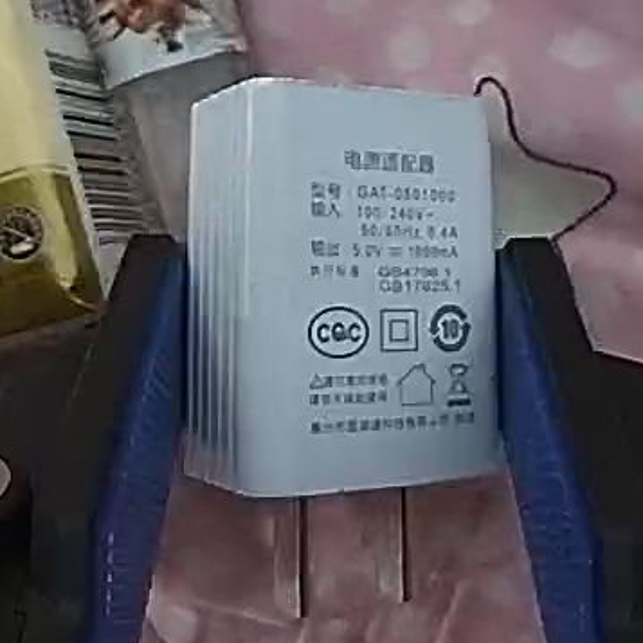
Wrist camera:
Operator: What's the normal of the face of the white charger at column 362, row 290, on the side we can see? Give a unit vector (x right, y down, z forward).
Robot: (0.38, -0.02, -0.92)
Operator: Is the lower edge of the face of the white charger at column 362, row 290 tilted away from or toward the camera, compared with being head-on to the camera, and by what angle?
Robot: 3° toward the camera.
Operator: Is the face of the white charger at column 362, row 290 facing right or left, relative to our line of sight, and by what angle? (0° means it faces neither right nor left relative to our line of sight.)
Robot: 25° right.
